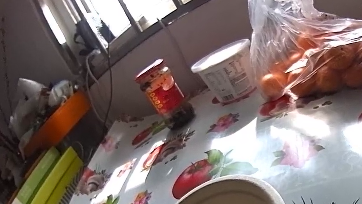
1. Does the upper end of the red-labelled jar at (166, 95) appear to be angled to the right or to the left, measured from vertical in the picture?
left
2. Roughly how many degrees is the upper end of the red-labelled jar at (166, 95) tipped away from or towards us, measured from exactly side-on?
10° towards
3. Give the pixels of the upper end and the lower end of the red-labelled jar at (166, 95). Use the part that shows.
(148, 66) and (184, 125)
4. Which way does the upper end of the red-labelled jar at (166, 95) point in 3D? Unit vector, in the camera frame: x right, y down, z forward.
(-0.52, -0.83, -0.22)
